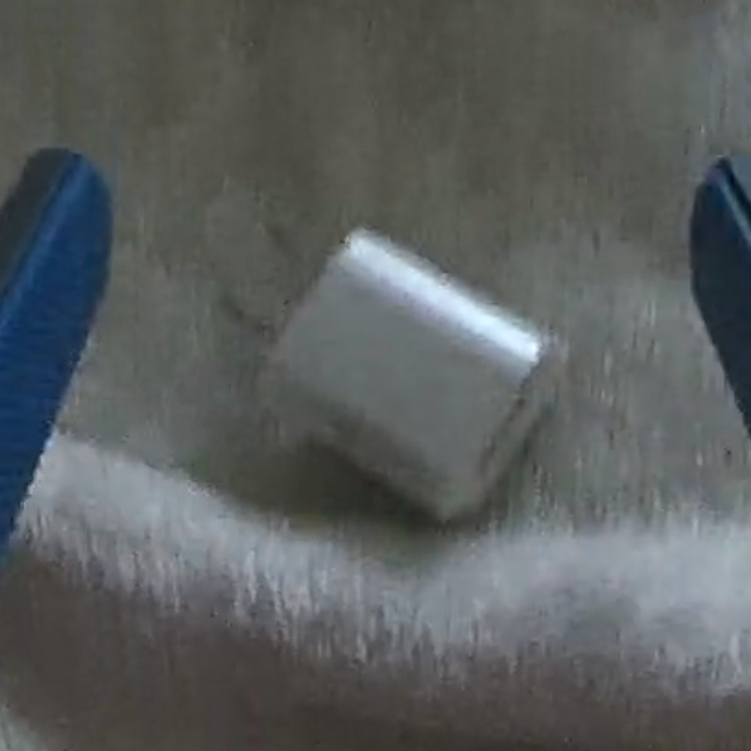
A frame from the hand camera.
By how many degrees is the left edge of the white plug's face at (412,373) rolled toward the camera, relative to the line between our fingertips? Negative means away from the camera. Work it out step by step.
Normal (right, down, forward): (-0.26, 0.00, -0.97)
Line between the fingertips: (1.00, 0.00, -0.01)
Result: -14
